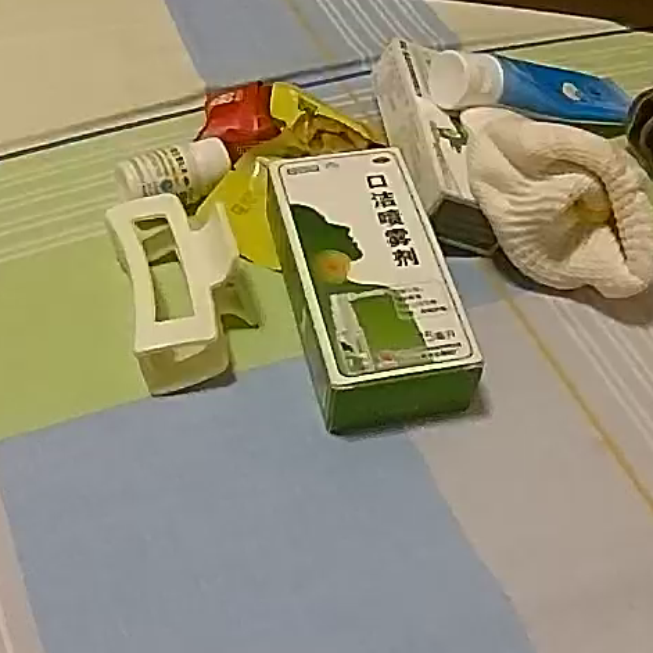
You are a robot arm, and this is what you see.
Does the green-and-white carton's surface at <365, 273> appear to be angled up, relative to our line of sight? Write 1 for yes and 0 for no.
1
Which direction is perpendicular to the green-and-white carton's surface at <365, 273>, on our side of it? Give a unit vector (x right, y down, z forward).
(0.05, -0.60, -0.80)
